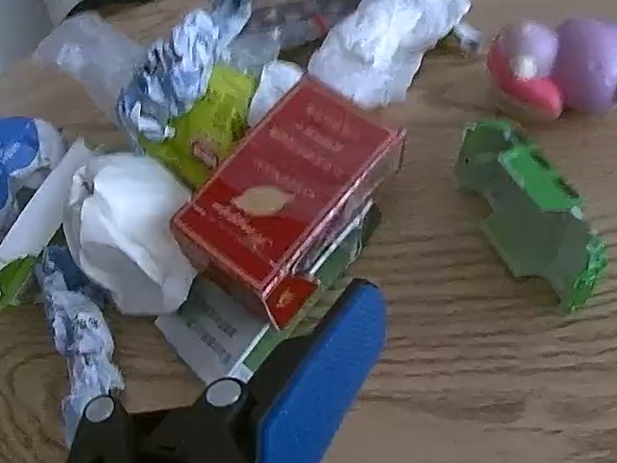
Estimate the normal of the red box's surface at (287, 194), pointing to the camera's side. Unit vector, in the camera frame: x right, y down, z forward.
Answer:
(-0.27, -0.46, -0.85)
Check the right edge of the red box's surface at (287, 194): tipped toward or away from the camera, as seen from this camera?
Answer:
Toward.
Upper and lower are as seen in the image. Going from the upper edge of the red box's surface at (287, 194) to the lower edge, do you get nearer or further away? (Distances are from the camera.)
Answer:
Nearer.
